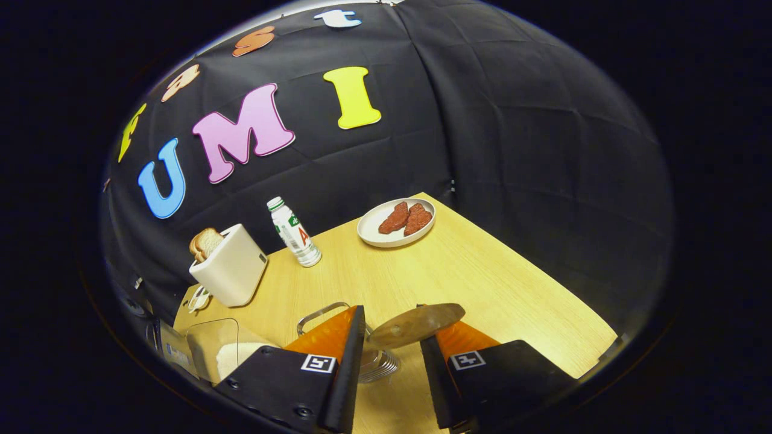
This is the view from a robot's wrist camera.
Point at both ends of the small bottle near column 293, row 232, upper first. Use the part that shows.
column 273, row 198 and column 315, row 264
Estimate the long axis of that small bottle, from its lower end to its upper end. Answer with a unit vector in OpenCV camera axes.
x=-0.33, y=-0.87, z=-0.37
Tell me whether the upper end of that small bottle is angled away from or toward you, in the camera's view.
toward
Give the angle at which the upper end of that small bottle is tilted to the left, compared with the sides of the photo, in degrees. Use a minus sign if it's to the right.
32
